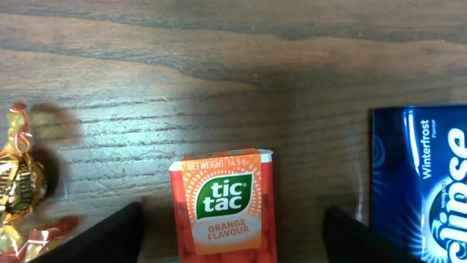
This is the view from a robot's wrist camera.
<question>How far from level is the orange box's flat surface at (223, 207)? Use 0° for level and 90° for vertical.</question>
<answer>2 degrees.</answer>
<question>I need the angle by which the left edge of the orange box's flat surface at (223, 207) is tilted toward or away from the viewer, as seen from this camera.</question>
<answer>Toward by 4 degrees.</answer>
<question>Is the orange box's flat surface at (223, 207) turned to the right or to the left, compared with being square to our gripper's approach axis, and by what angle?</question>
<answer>Right by 9 degrees.</answer>
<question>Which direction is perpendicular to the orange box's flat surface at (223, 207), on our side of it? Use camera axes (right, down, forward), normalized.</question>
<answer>x=0.10, y=0.03, z=-0.99</answer>
